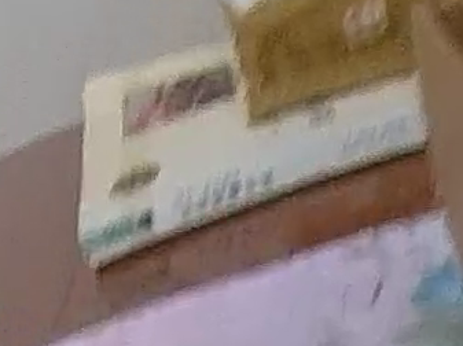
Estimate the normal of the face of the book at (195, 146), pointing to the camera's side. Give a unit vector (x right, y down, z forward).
[-0.28, -0.84, -0.47]
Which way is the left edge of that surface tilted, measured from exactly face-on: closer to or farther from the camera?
Farther.
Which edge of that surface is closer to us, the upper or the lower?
Lower.
